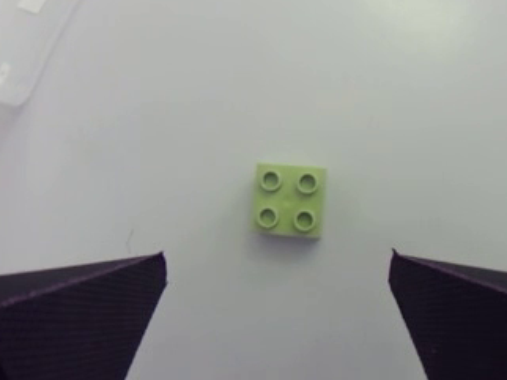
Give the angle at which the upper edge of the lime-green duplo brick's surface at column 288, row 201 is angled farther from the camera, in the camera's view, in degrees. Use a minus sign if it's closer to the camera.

-2

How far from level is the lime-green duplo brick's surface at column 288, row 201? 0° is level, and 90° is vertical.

3°

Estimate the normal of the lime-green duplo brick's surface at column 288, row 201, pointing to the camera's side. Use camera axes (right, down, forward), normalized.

[-0.19, 0.00, -0.98]

